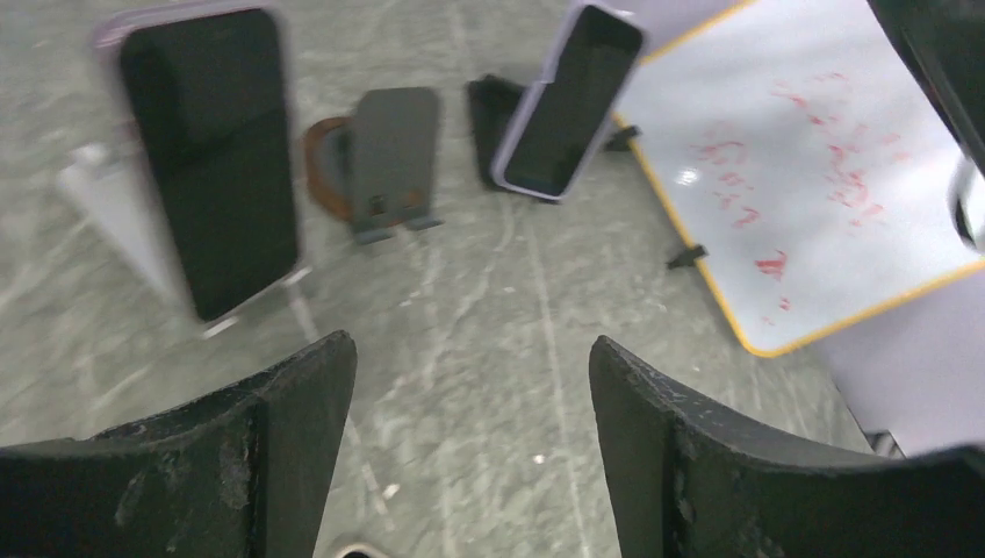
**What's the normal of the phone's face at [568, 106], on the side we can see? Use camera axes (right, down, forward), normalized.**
x=0.27, y=0.62, z=-0.74

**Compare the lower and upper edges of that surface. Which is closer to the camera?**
Upper.

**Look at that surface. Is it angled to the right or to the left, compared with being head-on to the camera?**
Right.

